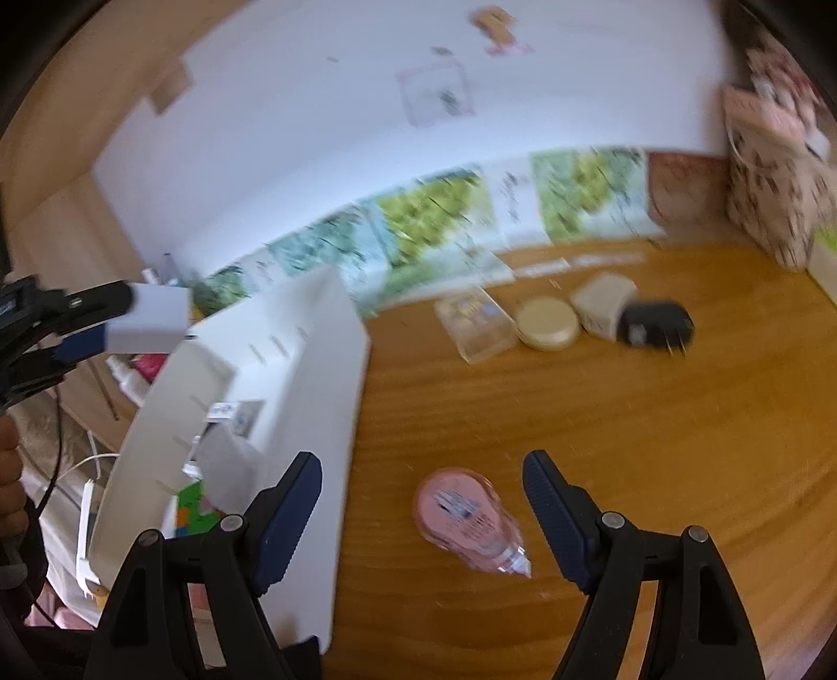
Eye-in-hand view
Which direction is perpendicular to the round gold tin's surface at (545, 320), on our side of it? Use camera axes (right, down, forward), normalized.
[-0.33, -0.70, -0.63]
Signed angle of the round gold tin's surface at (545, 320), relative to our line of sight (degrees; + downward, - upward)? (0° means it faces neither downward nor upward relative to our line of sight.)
-48
